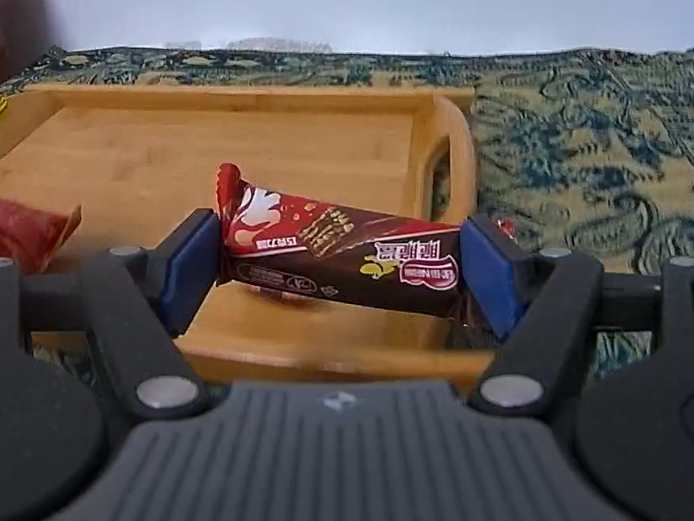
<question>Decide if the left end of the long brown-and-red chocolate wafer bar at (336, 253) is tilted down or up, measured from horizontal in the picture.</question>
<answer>Up</answer>
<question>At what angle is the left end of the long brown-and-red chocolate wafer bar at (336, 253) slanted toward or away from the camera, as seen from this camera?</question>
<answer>3° away</answer>
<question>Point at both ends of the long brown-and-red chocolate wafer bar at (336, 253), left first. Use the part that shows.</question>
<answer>(203, 220) and (470, 280)</answer>
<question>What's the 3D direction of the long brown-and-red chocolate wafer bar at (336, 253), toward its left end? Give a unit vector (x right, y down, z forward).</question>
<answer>(-0.97, -0.22, 0.03)</answer>
